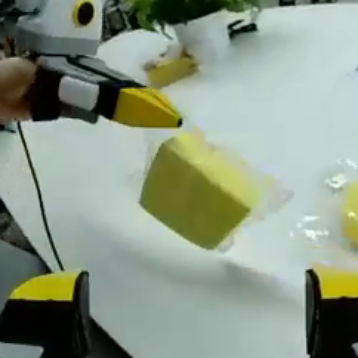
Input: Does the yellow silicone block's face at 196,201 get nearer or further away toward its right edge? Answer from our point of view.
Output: nearer
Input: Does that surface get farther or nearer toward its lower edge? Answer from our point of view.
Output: farther
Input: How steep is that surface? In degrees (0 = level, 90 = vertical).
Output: 70°
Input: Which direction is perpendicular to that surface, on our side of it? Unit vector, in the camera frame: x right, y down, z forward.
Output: [-0.46, 0.40, -0.80]
